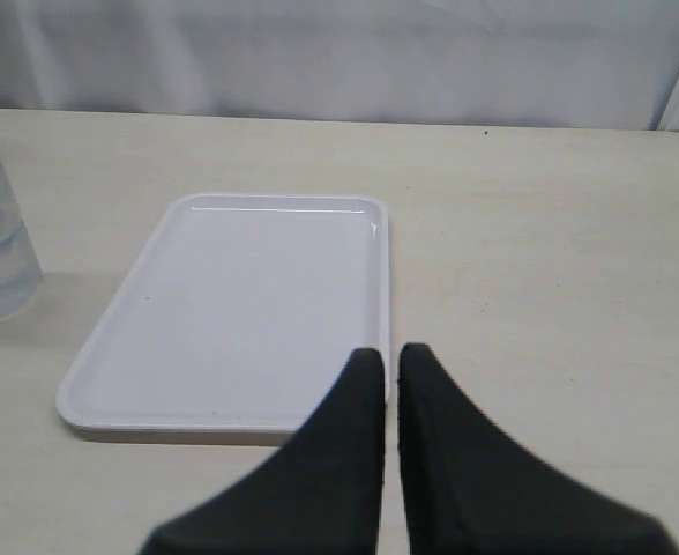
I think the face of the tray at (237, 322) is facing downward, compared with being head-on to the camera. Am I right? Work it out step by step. Normal (right, down, forward): x=0.01, y=-0.79, z=-0.61
Result: no
